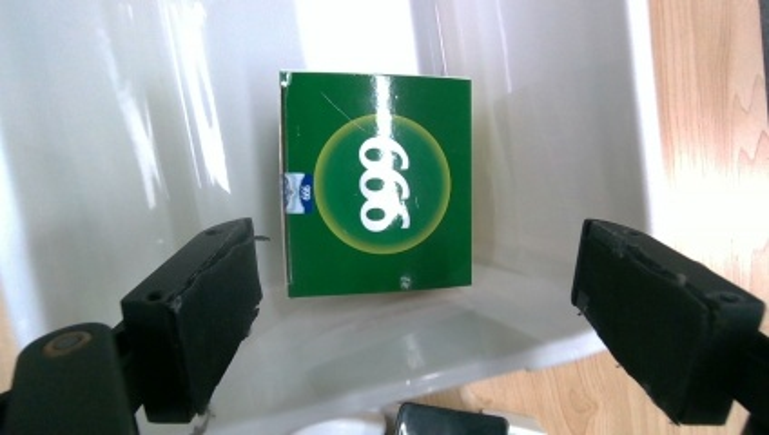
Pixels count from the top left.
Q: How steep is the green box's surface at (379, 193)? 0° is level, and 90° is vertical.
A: 1°
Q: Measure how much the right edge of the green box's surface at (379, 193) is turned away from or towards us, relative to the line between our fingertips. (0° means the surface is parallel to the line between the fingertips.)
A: Away from us by 11°
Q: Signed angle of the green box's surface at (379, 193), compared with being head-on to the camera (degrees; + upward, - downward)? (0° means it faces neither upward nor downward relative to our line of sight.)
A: -1
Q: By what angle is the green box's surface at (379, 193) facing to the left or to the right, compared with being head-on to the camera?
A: To the right by 11°
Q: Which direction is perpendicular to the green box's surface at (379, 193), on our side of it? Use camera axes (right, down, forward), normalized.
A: (0.20, 0.08, -0.98)
